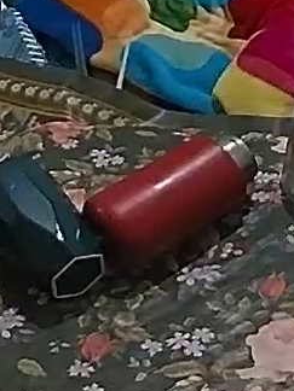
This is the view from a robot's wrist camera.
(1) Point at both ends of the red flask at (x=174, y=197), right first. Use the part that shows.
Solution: (x=249, y=147) and (x=99, y=244)
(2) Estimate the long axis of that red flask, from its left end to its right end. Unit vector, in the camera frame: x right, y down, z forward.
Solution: (0.77, -0.53, 0.35)
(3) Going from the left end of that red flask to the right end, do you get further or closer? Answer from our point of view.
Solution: further
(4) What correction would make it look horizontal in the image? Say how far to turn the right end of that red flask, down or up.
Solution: turn it down by 33°
